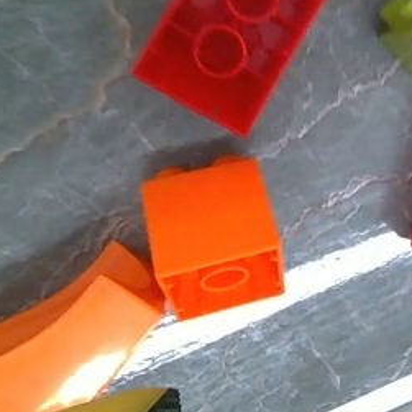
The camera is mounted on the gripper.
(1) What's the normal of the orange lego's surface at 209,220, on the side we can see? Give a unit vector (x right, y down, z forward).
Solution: x=-0.15, y=-0.52, z=-0.84
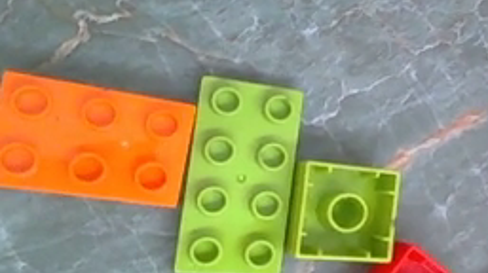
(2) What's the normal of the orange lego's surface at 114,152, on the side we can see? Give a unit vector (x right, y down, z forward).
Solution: x=0.14, y=-0.08, z=-0.99
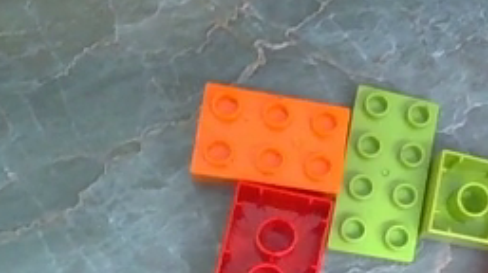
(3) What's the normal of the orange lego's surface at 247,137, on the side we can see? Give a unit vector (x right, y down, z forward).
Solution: x=0.02, y=-0.24, z=-0.97
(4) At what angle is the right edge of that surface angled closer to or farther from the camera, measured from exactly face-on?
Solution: 1° farther
